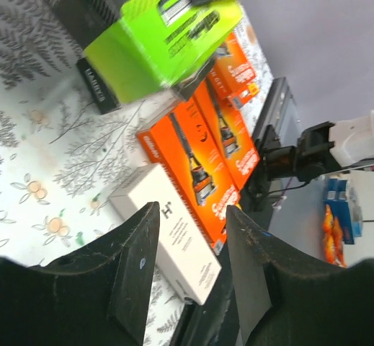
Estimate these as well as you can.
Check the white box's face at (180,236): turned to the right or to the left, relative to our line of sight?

Right

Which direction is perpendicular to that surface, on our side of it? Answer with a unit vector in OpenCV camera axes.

(0.76, -0.13, -0.64)

